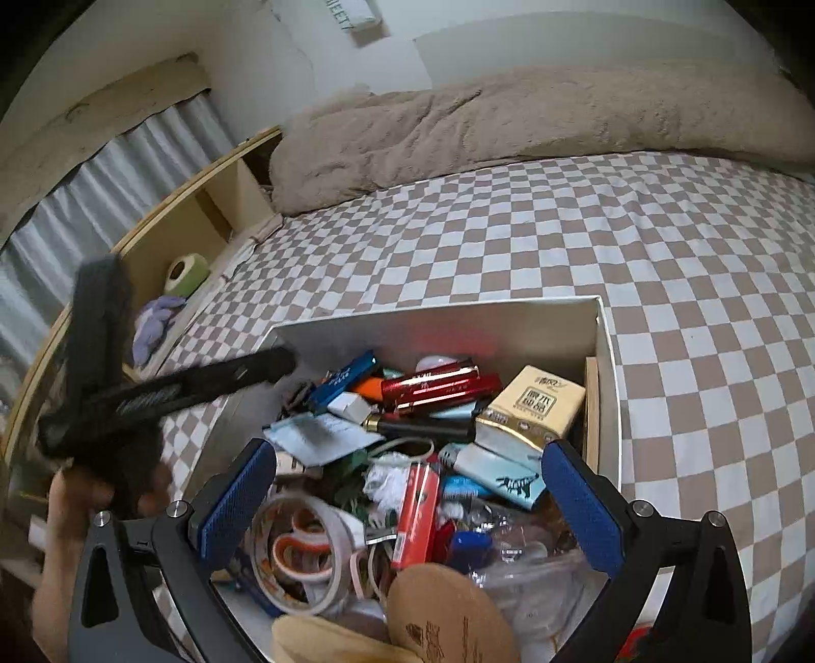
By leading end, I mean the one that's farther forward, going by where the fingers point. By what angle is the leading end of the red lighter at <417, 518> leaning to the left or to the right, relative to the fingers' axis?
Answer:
11 degrees to the right
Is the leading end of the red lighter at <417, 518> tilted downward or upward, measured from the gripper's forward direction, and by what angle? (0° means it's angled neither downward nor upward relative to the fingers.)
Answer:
36 degrees upward
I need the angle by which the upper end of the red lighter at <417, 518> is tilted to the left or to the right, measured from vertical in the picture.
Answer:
9 degrees to the right
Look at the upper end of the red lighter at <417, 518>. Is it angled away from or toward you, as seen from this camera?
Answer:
Away from me
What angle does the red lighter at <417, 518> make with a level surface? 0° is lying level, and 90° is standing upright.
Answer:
2 degrees
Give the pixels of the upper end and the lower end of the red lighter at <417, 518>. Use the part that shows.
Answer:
<426, 463> and <408, 572>
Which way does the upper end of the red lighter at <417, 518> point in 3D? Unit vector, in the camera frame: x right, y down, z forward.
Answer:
x=0.16, y=-0.73, z=0.66
